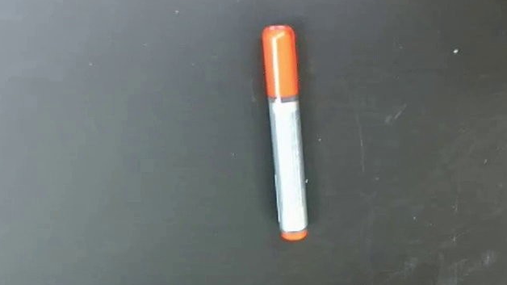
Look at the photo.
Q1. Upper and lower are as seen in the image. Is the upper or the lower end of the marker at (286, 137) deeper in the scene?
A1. lower

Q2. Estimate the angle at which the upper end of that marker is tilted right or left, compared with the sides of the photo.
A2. 4° left

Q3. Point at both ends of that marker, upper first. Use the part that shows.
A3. (279, 24) and (292, 241)

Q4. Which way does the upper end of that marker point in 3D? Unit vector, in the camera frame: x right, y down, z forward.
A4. (-0.08, -0.95, -0.31)

